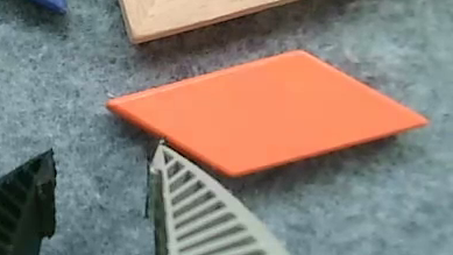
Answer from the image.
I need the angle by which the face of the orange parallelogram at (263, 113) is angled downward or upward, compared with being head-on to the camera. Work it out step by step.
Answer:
Normal (right, down, forward): [0.24, -0.05, -0.97]
Result: up by 5°
